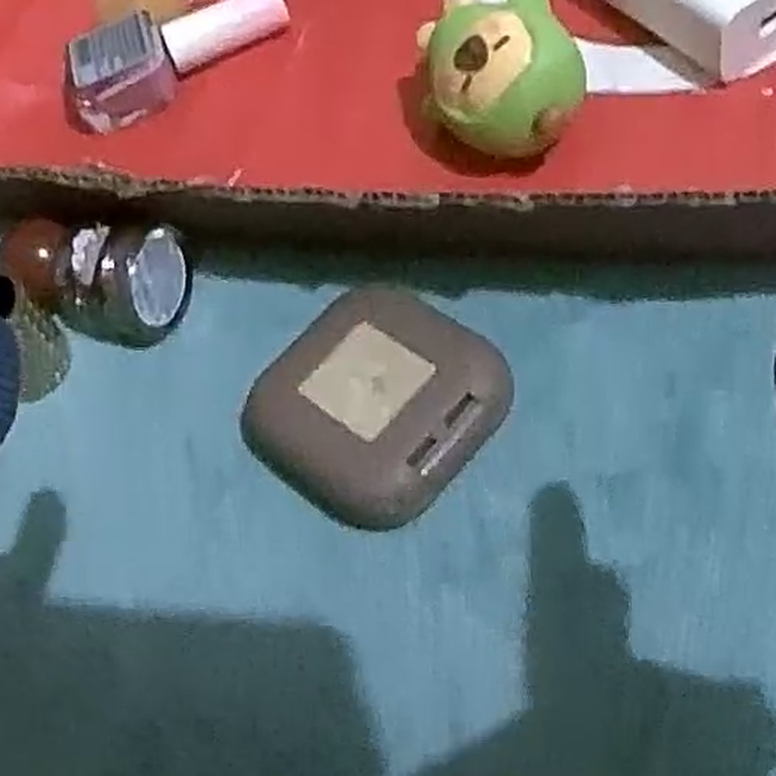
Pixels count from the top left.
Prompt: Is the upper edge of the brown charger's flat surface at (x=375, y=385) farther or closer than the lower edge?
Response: farther

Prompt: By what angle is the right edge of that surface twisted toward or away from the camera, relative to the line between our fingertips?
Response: 13° toward the camera

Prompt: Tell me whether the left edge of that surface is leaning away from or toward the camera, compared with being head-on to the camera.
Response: away from the camera

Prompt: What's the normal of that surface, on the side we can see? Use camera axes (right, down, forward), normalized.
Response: [-0.23, -0.46, -0.86]

